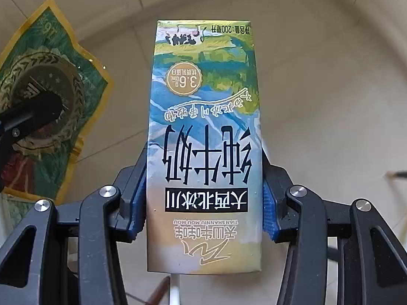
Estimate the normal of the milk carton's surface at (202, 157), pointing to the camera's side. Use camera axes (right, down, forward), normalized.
x=0.03, y=-0.09, z=-1.00
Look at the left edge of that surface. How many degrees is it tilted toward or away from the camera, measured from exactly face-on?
Toward by 2°
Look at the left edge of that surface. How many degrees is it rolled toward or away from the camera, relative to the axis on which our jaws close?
Toward by 1°
